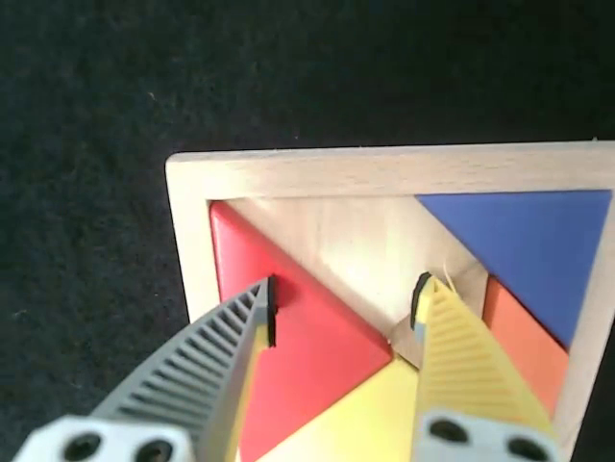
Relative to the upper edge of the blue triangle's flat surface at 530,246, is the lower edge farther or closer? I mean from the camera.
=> Farther.
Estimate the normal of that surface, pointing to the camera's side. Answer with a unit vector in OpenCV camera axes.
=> x=-0.01, y=0.40, z=-0.92
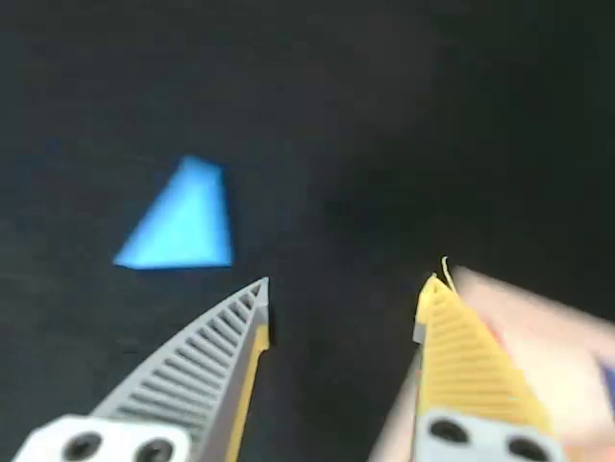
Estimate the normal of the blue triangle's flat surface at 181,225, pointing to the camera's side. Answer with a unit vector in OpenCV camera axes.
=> x=0.03, y=0.23, z=-0.97
